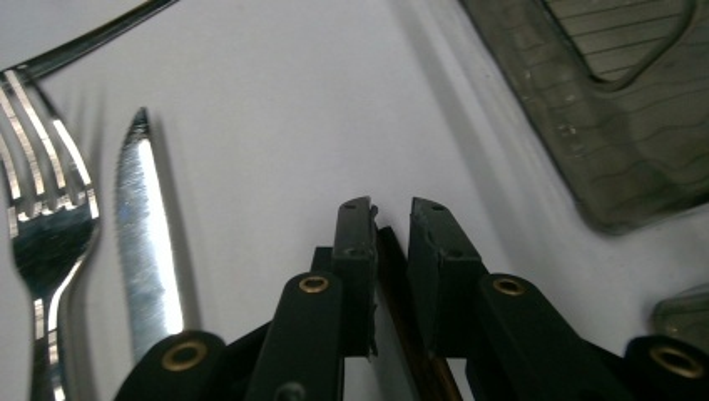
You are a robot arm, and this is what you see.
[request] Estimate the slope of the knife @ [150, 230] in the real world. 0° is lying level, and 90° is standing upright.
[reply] 0°
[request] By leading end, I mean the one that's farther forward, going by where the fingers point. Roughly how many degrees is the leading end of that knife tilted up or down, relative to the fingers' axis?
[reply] up by 50°
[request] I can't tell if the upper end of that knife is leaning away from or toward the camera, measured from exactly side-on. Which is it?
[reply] away
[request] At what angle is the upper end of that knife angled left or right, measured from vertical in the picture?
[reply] left by 8°
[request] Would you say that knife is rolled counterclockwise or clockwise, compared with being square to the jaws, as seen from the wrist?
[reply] counterclockwise
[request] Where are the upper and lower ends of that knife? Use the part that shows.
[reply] [134, 109] and [166, 351]
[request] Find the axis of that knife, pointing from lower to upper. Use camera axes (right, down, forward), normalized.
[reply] (-0.32, -0.88, 0.36)
